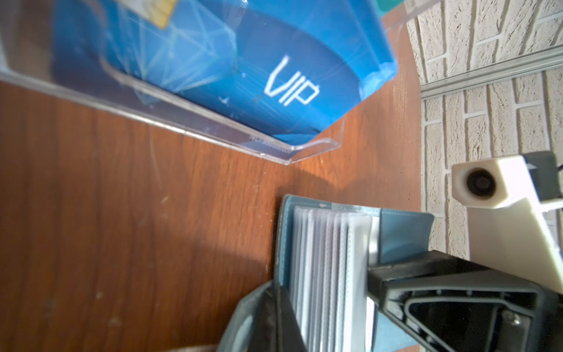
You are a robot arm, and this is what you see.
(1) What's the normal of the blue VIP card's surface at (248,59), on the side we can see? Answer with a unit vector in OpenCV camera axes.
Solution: [0.29, 0.86, -0.41]
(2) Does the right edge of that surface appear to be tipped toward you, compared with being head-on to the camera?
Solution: no
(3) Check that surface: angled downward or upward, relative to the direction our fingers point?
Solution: down
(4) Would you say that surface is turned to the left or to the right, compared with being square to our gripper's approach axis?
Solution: right
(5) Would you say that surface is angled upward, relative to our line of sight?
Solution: no
